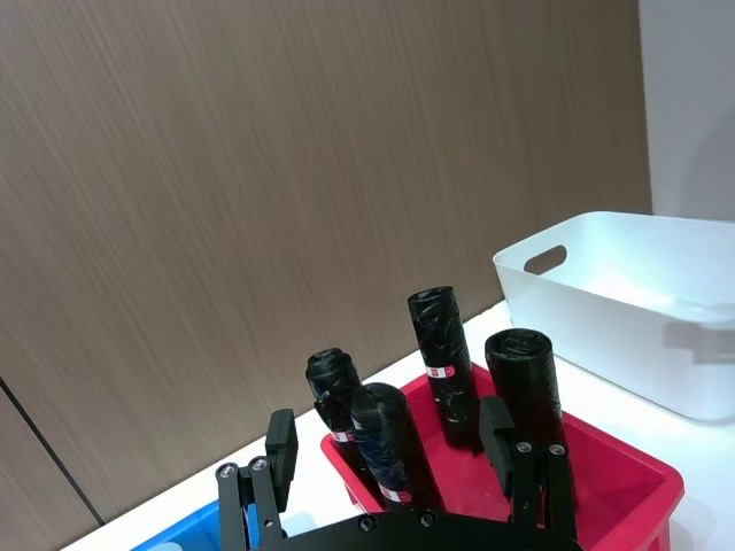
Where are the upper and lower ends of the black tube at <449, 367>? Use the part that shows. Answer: <432, 288> and <467, 452>
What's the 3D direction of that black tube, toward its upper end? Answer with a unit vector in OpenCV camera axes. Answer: x=-0.23, y=-0.95, z=-0.19
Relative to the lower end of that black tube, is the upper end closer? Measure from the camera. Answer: yes
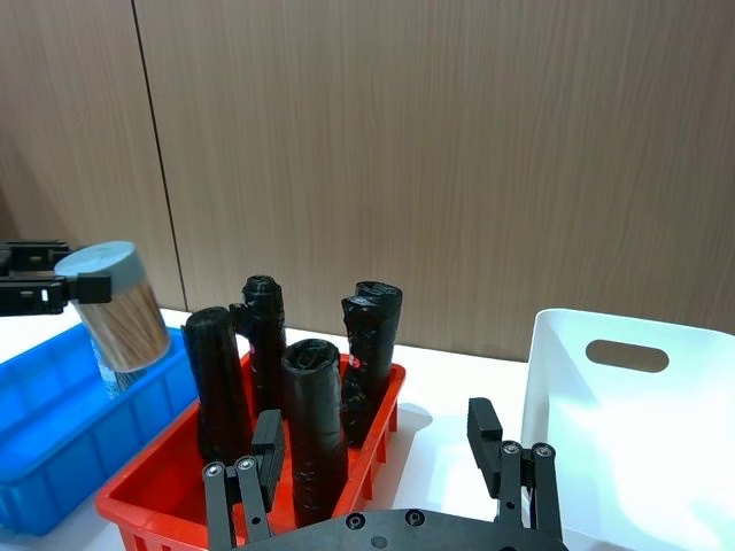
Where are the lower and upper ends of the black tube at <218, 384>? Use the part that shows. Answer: <228, 464> and <209, 308>
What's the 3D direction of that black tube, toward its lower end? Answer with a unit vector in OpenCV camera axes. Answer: x=0.00, y=0.95, z=0.30
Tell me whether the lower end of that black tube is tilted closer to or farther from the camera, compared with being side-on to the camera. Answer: farther
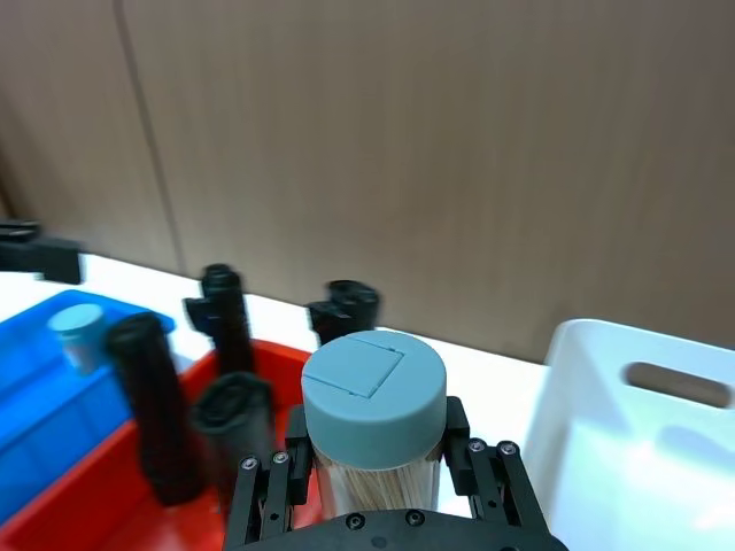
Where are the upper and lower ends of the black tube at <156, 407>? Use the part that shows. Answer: <133, 316> and <181, 503>
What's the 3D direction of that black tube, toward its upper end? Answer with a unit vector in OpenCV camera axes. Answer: x=0.00, y=-0.91, z=-0.42
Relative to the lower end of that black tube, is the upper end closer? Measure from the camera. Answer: yes
